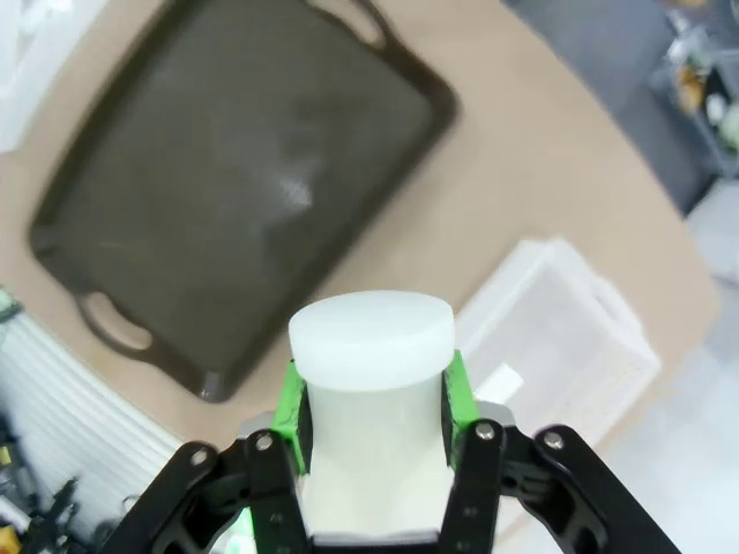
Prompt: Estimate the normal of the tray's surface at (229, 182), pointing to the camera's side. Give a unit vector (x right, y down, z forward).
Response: x=0.09, y=0.25, z=-0.97

